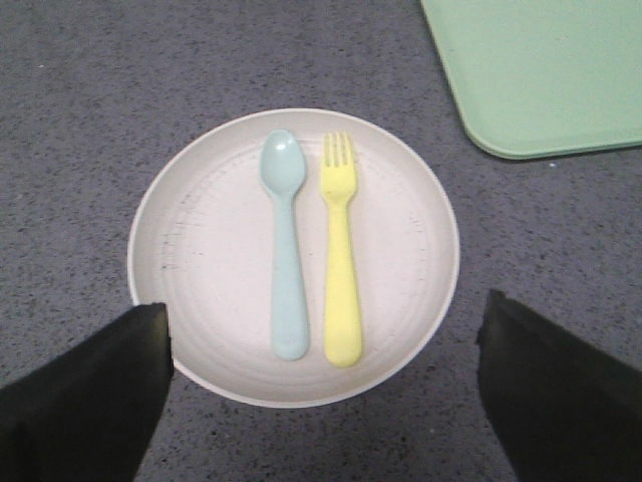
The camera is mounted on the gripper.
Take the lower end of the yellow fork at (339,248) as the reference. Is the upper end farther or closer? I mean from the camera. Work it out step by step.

Ends: upper (336,132); lower (342,367)
Axis, lower to upper (right, down, forward): (0.00, -0.87, 0.49)
Result: Farther

